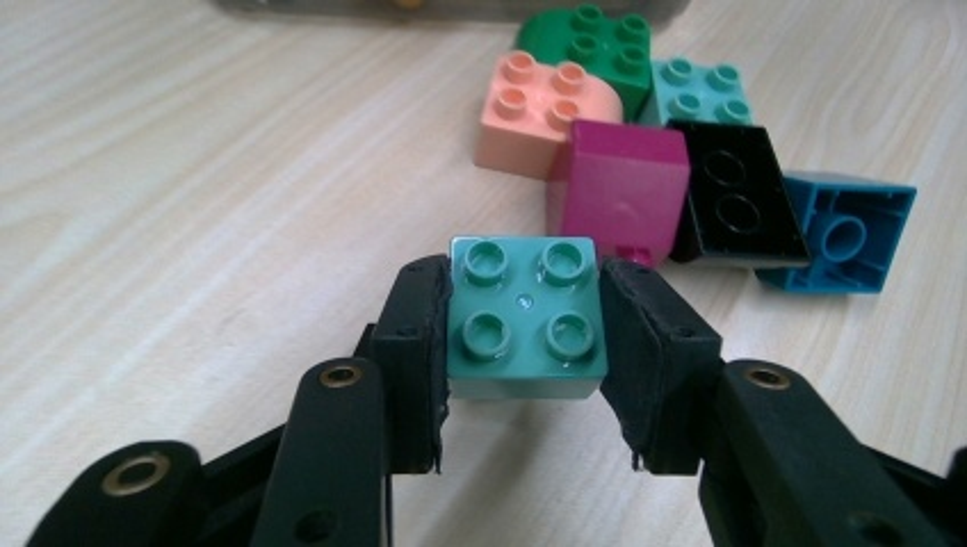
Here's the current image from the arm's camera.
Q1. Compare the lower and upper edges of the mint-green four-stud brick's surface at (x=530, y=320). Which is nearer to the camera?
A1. the lower edge

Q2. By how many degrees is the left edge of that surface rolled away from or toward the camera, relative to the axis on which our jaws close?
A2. 1 deg away from the camera

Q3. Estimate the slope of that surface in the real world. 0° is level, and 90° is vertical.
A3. 8 deg

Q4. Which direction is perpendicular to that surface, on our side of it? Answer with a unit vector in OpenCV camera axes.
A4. (-0.02, -0.48, -0.88)

